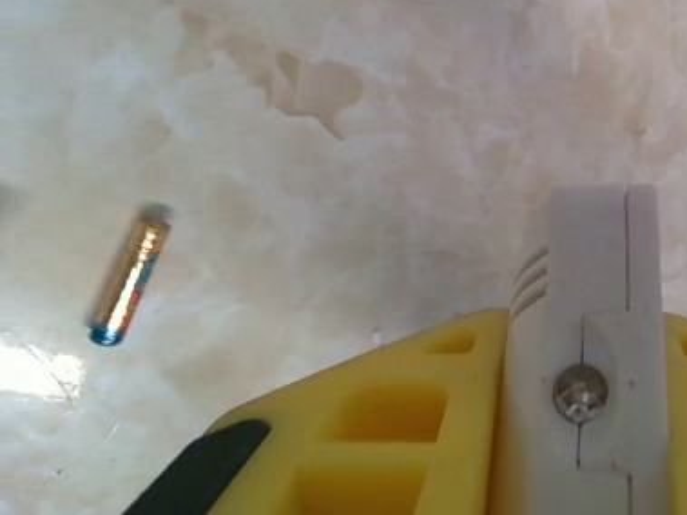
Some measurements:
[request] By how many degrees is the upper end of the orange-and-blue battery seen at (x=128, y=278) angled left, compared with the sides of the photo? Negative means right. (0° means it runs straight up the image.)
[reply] -23
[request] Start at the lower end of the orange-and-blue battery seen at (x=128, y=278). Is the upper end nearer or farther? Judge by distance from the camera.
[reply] Nearer
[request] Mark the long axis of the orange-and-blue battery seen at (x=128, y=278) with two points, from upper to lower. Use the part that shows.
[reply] (x=154, y=215) and (x=99, y=344)
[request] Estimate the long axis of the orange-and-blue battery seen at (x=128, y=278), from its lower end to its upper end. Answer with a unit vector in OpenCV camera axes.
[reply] x=0.34, y=-0.91, z=-0.25
